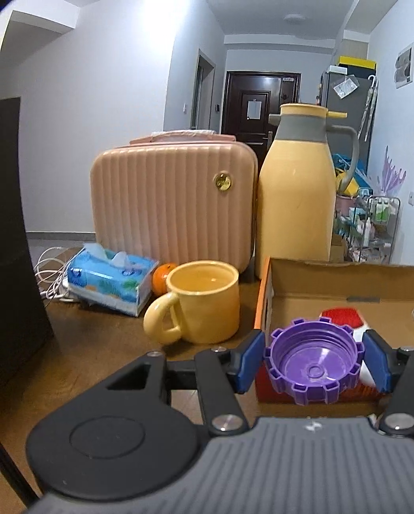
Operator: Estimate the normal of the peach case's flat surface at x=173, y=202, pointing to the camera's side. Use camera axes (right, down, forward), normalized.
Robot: (-0.20, 0.37, -0.91)
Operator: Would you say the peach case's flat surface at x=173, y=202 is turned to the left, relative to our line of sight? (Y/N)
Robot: Y
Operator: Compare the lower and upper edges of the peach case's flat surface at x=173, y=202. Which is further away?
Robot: The lower edge.
